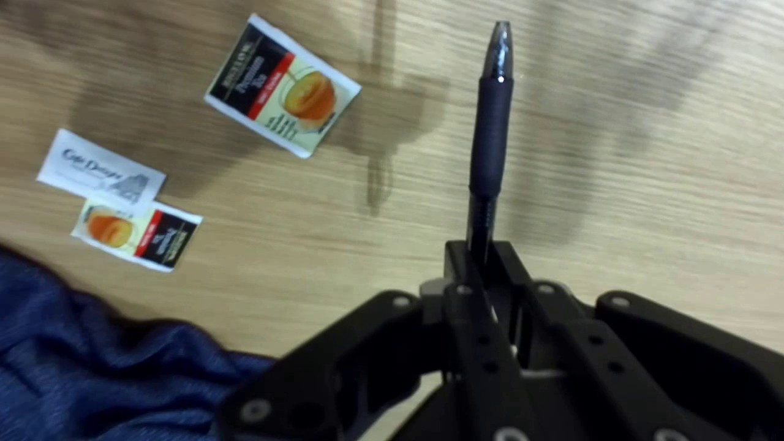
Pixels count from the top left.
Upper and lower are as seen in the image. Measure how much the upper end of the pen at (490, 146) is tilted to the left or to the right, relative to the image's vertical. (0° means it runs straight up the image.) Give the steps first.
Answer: Ends: upper (502, 21); lower (479, 259)
Result: 6° right.
